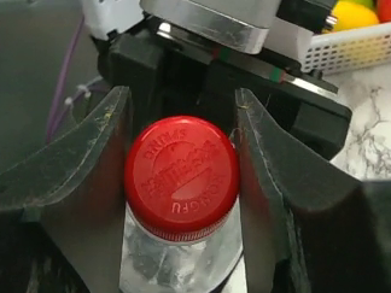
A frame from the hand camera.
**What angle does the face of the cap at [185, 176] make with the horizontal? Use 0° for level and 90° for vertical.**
16 deg.

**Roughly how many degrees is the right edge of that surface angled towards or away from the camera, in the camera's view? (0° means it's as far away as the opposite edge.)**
Towards by 2 deg.

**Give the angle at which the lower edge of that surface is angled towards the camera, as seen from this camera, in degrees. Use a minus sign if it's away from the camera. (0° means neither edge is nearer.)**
17

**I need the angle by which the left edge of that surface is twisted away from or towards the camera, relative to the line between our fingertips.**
Towards by 1 deg.

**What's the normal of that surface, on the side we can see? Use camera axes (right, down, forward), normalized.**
x=-0.01, y=-0.35, z=-0.94

